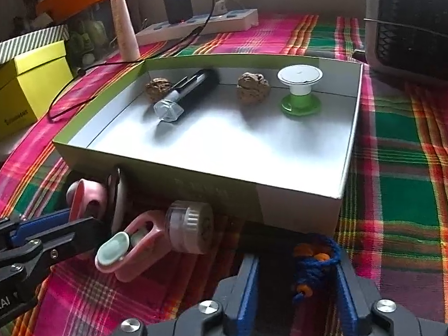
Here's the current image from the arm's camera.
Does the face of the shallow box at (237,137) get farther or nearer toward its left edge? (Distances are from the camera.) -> farther
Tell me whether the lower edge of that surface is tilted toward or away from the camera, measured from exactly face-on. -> toward
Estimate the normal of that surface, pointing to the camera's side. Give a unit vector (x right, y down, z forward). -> x=-0.23, y=-0.68, z=-0.70
